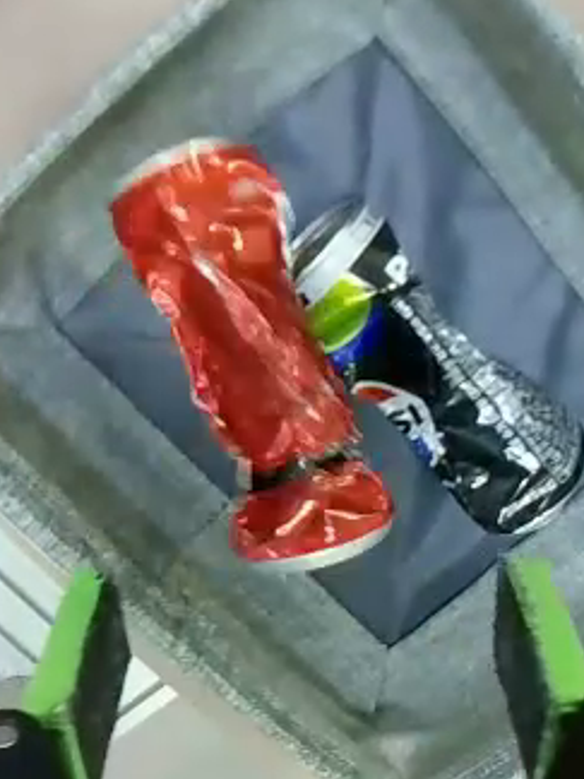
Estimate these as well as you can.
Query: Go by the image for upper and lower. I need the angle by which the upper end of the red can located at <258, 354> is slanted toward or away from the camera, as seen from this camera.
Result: 0°.
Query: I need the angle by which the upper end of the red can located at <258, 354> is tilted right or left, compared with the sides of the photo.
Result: Left by 21°.
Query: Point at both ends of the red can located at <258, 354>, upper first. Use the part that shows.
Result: <180, 145> and <337, 562>
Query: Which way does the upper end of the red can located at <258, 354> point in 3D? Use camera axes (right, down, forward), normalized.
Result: x=-0.35, y=-0.93, z=-0.05
